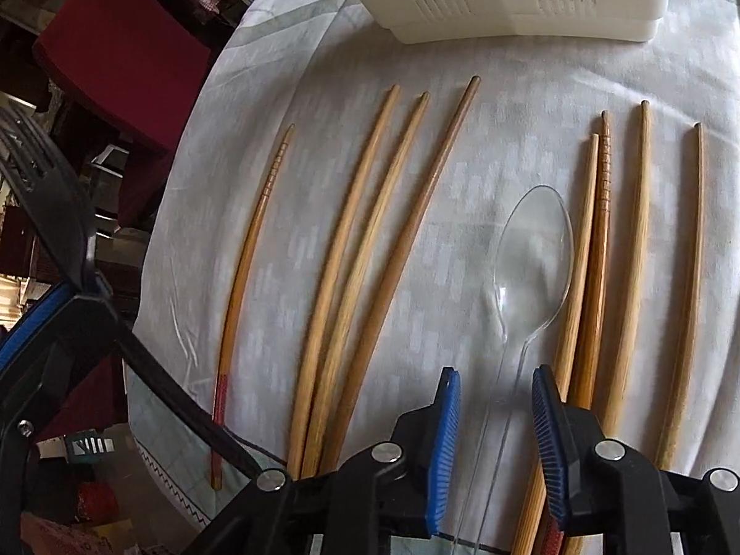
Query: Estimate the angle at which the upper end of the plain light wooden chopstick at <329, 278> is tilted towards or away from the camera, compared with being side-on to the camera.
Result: towards the camera by 3 degrees
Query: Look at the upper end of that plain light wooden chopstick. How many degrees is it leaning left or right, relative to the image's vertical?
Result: right by 15 degrees
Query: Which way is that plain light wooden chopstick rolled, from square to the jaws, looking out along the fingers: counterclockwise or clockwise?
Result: clockwise
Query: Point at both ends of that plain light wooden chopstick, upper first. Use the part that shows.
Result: <396, 85> and <292, 478>
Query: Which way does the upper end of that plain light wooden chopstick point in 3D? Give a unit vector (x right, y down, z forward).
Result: [0.27, -0.96, -0.01]
